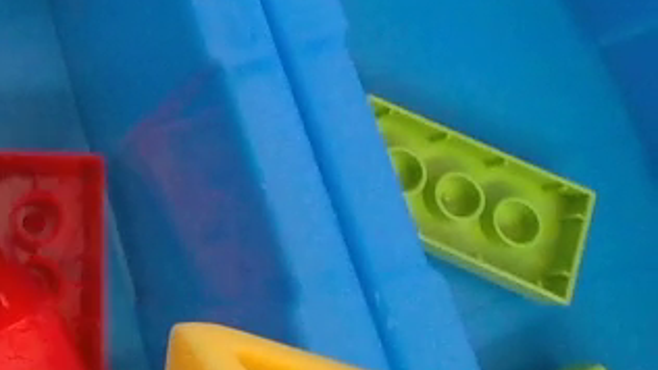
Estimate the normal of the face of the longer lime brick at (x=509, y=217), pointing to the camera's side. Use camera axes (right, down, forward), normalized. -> [0.30, -0.08, -0.95]
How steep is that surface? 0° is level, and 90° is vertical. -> 6 degrees
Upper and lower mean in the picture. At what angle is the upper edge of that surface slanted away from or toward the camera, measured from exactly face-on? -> 4 degrees away from the camera
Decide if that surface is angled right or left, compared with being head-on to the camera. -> right
